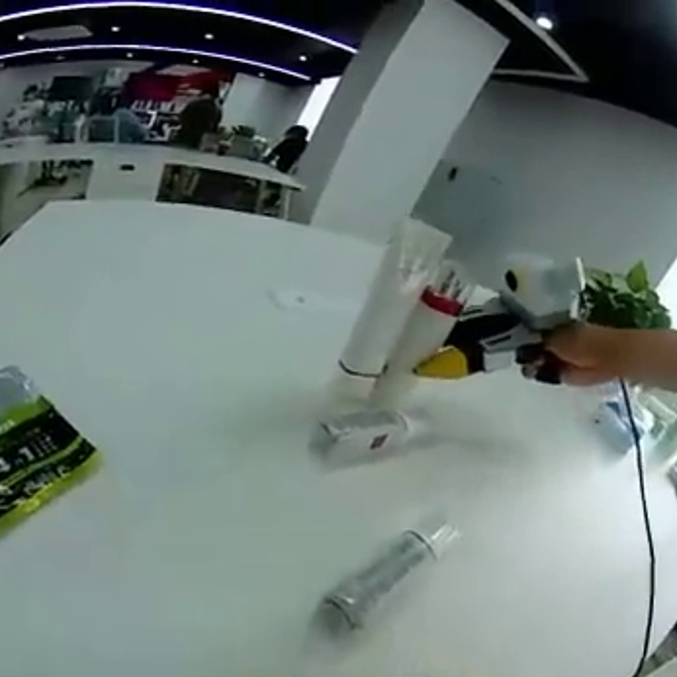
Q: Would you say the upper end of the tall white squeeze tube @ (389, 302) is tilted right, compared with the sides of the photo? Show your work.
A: Ends: upper (428, 225); lower (352, 381)
Result: Yes
